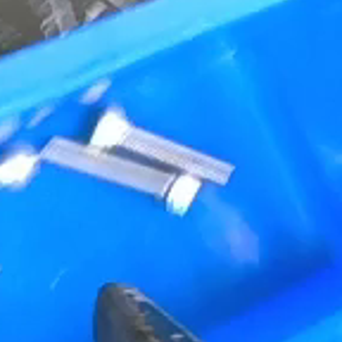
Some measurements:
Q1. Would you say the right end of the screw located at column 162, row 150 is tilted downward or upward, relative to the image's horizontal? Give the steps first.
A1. Ends: right column 230, row 177; left column 95, row 125
Result: downward

